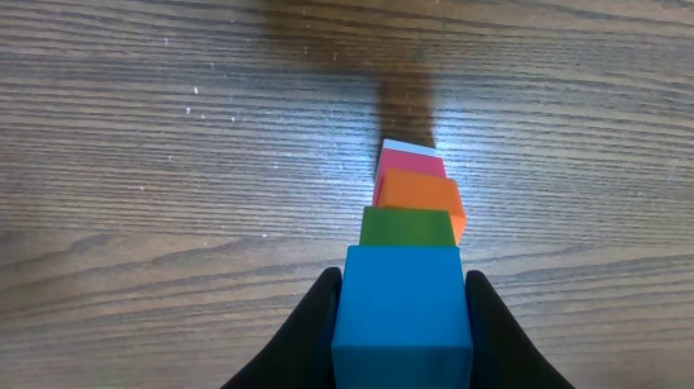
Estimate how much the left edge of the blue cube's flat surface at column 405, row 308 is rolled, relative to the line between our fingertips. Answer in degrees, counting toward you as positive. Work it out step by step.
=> Normal (right, down, forward): x=-0.03, y=-0.75, z=-0.66
Line between the fingertips: x=0.99, y=0.03, z=-0.13
Result: 2
